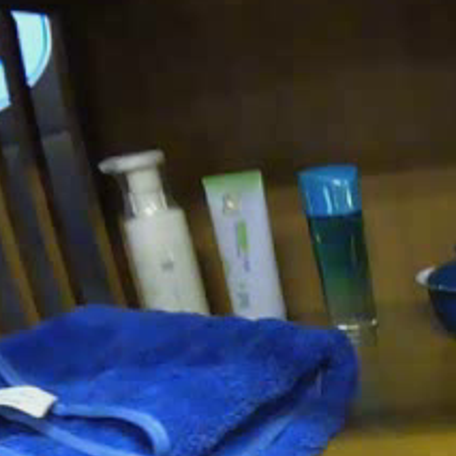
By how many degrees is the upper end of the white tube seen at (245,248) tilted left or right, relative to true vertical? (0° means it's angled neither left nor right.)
right by 3°
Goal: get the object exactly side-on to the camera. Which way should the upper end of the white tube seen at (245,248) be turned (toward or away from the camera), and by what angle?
turn it away from the camera by 2°
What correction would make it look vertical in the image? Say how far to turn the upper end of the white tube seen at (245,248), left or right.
turn it right by 11°
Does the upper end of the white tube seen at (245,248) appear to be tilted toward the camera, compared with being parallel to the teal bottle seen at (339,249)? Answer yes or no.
no
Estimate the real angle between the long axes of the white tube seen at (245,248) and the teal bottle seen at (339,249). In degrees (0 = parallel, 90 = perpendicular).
14°
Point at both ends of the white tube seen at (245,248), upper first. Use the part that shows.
(230,172) and (261,324)
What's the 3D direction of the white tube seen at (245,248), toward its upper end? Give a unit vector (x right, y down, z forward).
(-0.18, -0.98, 0.00)
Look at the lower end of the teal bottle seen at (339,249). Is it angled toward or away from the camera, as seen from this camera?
away
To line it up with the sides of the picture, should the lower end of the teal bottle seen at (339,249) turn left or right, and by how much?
turn it left by 11°
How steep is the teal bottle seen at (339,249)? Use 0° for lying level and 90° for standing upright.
86°
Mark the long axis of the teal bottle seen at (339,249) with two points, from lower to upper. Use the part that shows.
(355,333) and (324,166)
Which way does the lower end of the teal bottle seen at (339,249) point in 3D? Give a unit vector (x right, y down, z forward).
(0.23, 0.94, 0.24)
